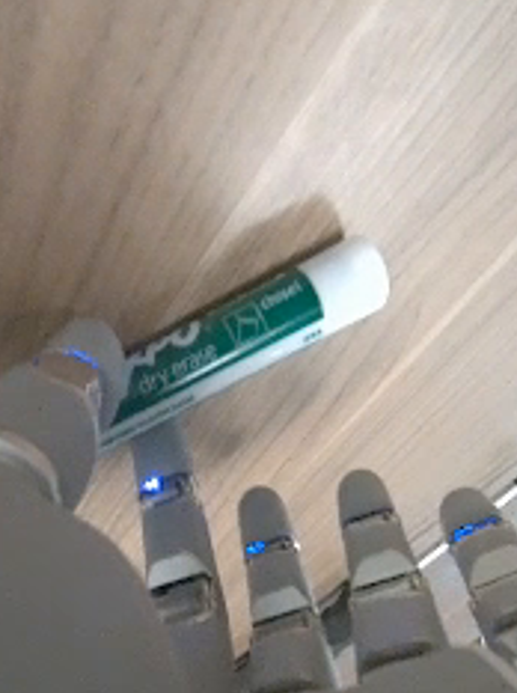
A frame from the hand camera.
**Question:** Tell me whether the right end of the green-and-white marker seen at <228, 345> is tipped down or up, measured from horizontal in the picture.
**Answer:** Up.

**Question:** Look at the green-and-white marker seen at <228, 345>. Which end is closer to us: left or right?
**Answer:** The left end.

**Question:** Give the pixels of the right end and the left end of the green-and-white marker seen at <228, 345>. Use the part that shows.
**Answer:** <382, 261> and <91, 419>

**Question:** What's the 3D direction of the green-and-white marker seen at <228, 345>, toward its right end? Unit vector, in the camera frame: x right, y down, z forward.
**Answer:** [0.85, -0.40, 0.34]

